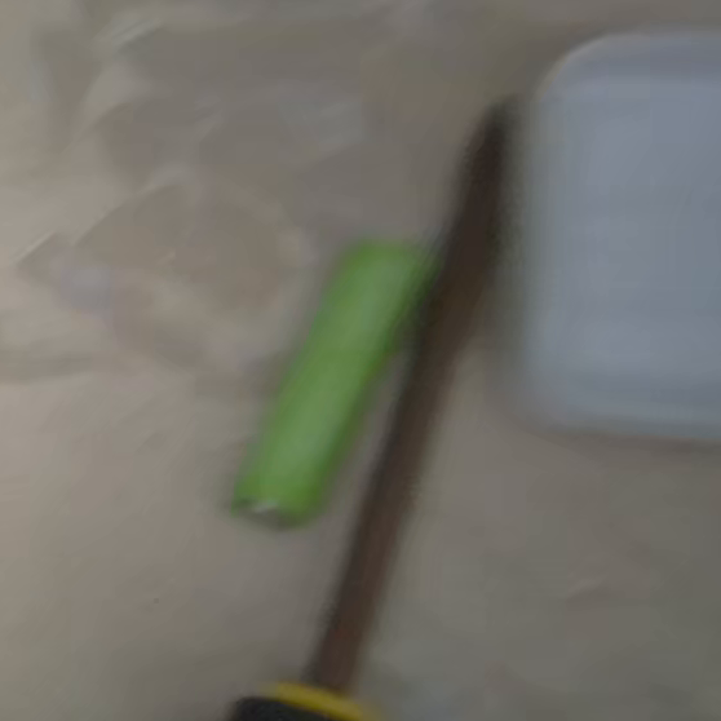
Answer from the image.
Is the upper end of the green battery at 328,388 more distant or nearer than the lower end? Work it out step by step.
Ends: upper 402,242; lower 262,520
Axis, lower to upper (right, down, forward): x=0.30, y=-0.82, z=0.48
Result: more distant
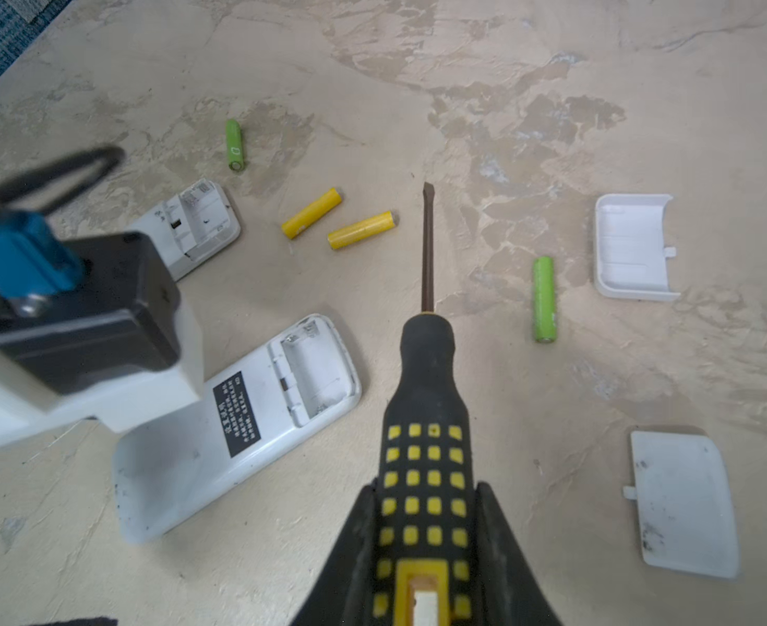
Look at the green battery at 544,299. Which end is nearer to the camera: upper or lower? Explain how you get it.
Ends: lower 545,343; upper 543,256
Axis, upper to lower (right, down, forward): x=-0.13, y=0.94, z=-0.32
Result: lower
